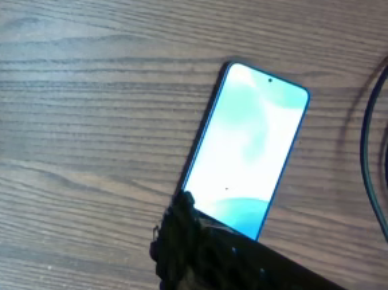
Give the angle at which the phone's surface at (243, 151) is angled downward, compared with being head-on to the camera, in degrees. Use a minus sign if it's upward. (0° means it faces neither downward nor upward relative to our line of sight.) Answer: 10
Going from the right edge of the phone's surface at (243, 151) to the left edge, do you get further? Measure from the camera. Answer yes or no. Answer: No.
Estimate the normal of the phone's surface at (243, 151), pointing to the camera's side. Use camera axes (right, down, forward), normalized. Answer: x=0.49, y=0.14, z=-0.86
